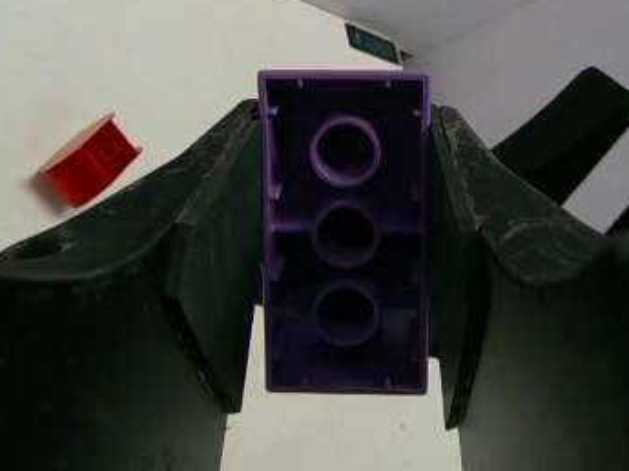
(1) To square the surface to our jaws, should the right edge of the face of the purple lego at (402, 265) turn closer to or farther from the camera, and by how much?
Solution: Turn it 1 deg farther from the camera.
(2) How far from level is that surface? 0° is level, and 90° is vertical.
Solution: 64 deg.
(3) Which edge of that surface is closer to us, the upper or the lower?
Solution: Upper.
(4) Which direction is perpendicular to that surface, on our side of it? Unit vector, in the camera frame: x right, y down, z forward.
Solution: [-0.11, 0.28, -0.95]
